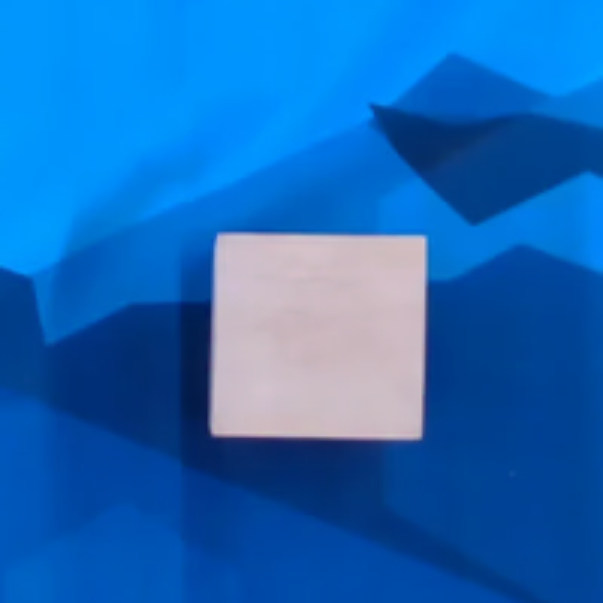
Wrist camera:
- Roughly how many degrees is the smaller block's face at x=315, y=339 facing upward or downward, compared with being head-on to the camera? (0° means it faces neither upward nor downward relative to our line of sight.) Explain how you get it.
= Normal (right, down, forward): [0.03, -0.01, -1.00]
Result: 1° down
